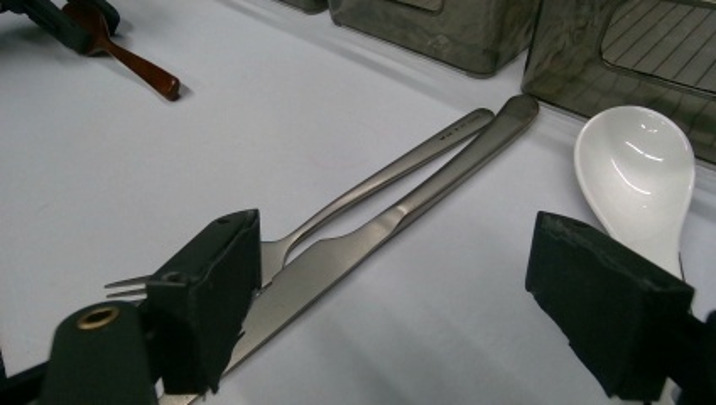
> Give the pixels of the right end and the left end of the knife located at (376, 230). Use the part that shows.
(540, 107) and (211, 354)
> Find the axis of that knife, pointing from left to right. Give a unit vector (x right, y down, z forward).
(0.78, -0.55, 0.31)
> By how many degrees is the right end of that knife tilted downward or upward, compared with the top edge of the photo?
37° up.
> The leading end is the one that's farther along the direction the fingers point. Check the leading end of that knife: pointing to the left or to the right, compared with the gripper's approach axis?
Right.
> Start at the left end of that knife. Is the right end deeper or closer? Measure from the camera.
Deeper.
